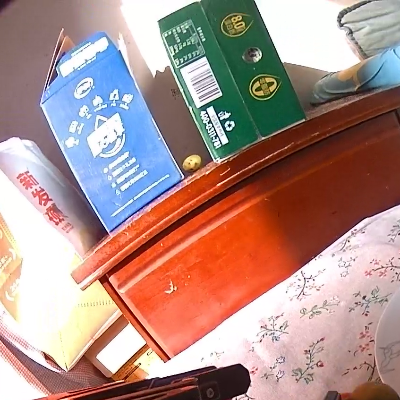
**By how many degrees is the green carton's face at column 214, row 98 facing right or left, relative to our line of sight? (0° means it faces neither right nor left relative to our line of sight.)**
left by 4 degrees

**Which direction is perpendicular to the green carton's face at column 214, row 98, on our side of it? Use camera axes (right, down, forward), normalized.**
[-0.10, 0.20, -0.98]

